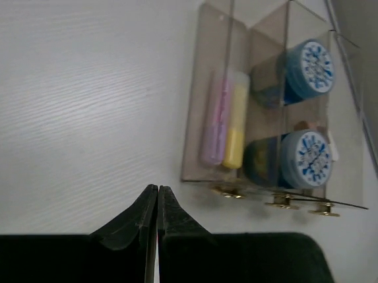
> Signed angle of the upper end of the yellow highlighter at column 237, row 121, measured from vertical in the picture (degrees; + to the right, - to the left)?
7
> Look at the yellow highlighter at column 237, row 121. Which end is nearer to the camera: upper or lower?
the lower end
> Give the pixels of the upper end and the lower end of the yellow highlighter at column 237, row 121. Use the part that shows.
column 243, row 72 and column 231, row 168
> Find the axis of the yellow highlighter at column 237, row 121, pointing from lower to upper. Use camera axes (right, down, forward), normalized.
x=0.15, y=-0.94, z=0.32
